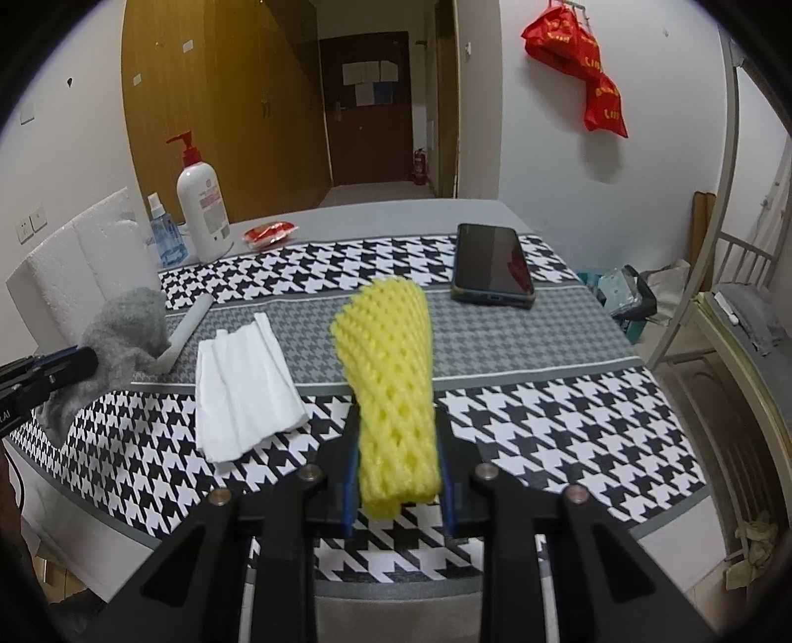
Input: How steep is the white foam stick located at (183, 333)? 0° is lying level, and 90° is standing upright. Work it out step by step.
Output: Ends: lower (159, 374); upper (209, 294)
Axis, upper to lower (right, down, forward): x=0.05, y=0.62, z=-0.78
Up: x=-0.05, y=-0.78, z=-0.63
Result: 0 deg
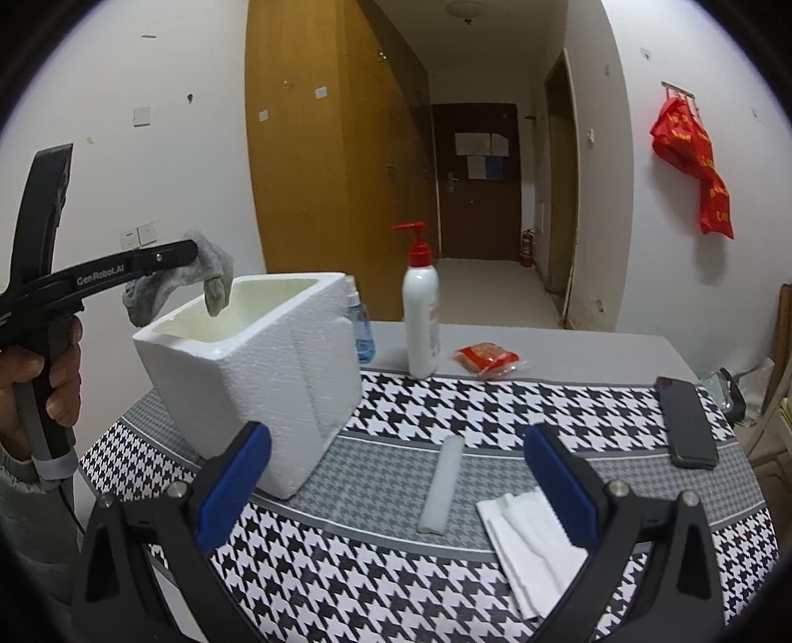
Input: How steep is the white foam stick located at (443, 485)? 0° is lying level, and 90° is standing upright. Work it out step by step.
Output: Ends: upper (455, 434); lower (430, 535)
Axis, lower to upper (right, down, forward): x=0.29, y=-0.44, z=0.85
Up: x=-0.08, y=-0.90, z=-0.43
Result: 1 deg
